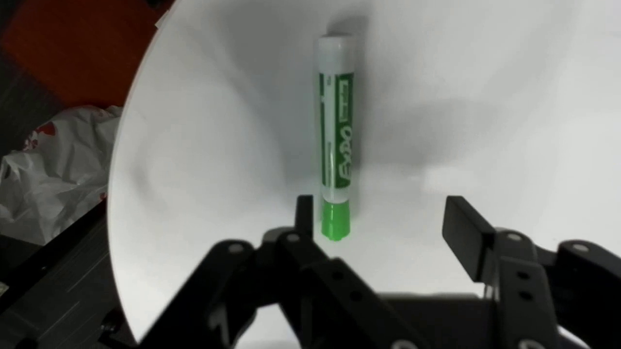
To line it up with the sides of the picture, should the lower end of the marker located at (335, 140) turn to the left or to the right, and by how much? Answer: 0 degrees
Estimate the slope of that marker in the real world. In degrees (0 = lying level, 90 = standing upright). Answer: 0 degrees
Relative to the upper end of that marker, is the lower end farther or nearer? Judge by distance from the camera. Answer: farther
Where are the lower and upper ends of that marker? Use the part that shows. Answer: (336, 240) and (335, 35)
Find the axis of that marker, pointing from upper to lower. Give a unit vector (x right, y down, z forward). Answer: [0.03, 0.92, 0.40]
